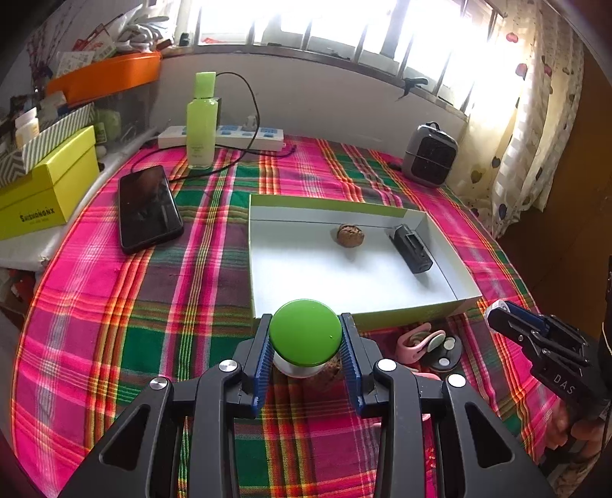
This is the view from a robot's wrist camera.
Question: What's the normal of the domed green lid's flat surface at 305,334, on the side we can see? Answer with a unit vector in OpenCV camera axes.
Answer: [0.07, -0.65, -0.76]

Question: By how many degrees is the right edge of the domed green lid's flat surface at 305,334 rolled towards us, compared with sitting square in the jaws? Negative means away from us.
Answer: -3

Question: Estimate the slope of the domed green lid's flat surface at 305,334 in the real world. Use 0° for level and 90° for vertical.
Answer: 9°.

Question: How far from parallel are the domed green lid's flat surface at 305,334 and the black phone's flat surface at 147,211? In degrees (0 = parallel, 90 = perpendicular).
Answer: 10°.

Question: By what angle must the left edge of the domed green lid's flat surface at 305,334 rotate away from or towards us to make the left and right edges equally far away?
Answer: Turn it away from us by 4°.

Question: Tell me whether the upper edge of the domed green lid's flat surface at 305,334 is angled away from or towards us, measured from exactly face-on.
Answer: Away.

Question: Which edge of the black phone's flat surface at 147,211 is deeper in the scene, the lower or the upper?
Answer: Upper.

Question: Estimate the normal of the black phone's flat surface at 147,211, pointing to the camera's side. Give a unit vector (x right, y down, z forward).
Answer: [0.23, -0.66, -0.72]

